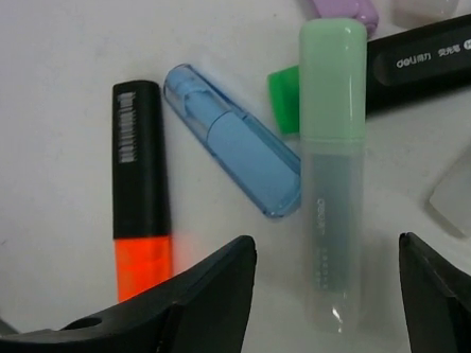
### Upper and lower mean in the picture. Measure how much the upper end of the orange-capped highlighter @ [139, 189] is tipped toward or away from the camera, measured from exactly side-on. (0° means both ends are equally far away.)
6 deg away.

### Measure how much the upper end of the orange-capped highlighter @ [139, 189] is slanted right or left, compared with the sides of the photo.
4 deg left.

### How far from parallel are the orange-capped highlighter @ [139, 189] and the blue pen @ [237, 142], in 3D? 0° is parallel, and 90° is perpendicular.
40 deg.

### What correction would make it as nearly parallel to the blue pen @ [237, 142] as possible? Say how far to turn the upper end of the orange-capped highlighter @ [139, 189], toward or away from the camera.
Turn it 24 deg away from the camera.

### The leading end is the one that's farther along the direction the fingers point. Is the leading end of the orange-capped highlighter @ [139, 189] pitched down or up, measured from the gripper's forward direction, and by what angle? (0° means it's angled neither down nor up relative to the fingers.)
37 deg up.

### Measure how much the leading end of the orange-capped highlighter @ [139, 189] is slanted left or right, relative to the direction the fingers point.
6 deg left.

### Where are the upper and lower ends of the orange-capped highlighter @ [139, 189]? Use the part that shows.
[132, 80] and [147, 297]

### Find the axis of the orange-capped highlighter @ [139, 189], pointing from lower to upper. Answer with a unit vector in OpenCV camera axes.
[-0.08, -0.99, 0.11]

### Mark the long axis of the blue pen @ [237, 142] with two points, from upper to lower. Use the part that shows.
[169, 71] and [298, 206]

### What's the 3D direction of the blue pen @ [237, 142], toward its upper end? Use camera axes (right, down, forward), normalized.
[-0.61, -0.68, 0.41]

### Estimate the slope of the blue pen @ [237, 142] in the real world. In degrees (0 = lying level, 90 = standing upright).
2 deg.

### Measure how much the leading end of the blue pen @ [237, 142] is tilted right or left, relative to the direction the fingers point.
45 deg left.

